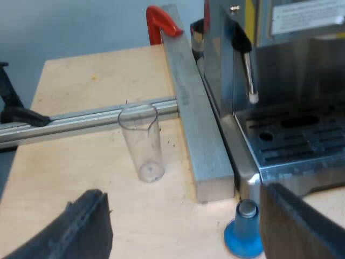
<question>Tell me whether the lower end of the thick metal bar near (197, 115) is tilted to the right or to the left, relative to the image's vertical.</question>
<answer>To the right</answer>
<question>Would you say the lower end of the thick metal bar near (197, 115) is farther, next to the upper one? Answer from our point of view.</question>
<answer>No</answer>
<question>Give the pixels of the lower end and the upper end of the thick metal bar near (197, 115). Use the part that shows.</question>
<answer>(221, 199) and (172, 28)</answer>
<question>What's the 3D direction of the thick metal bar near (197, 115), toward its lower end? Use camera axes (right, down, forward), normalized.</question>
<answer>(0.13, 0.66, -0.74)</answer>
